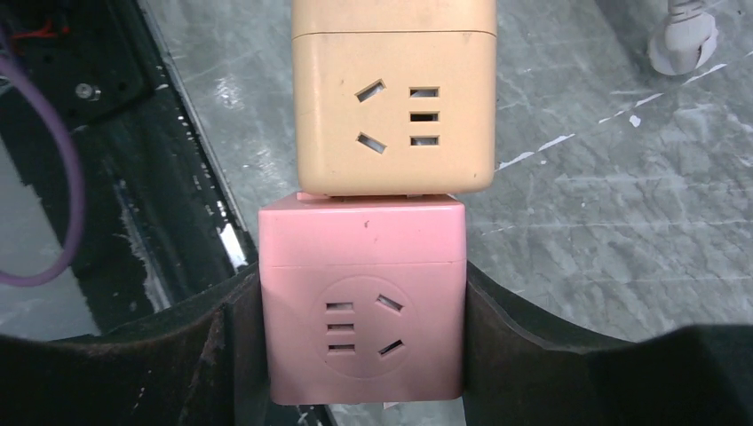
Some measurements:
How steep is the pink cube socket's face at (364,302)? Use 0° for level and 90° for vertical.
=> 9 degrees
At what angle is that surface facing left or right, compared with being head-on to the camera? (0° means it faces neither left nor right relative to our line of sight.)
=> 2 degrees left
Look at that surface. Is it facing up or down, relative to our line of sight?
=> Down
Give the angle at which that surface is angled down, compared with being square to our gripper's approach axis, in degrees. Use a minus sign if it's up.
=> -42
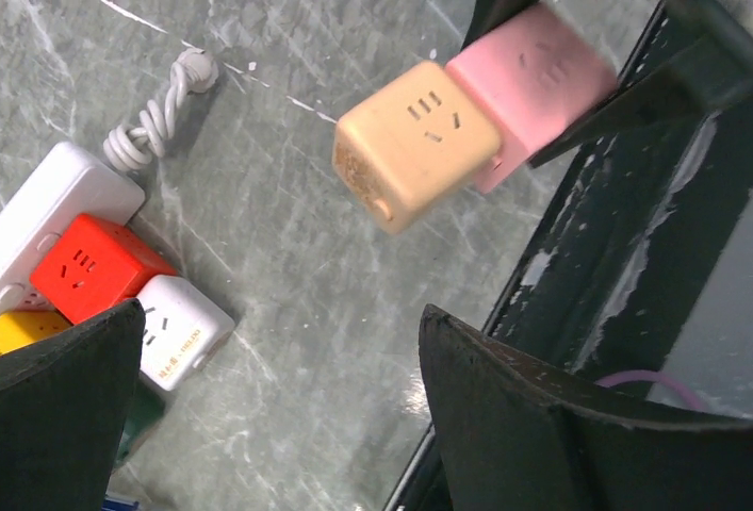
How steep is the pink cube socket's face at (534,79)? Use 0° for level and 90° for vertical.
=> 8 degrees
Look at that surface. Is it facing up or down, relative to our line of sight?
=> Up
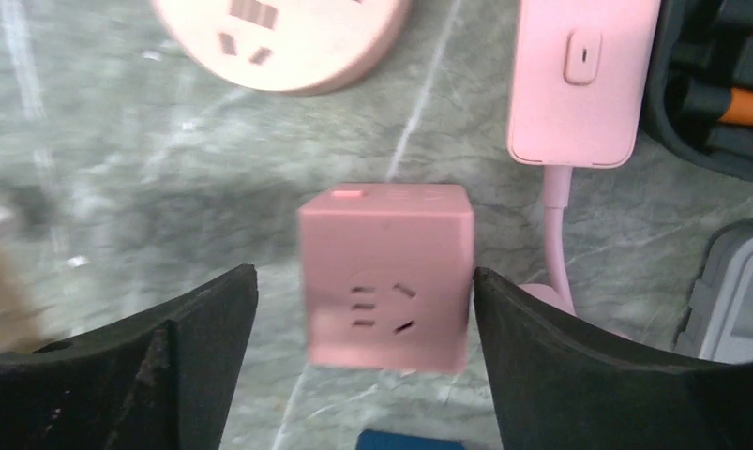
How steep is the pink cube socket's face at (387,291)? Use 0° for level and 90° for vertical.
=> 1 degree
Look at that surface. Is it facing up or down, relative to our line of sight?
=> Down
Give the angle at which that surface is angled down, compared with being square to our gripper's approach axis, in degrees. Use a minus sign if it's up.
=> -36
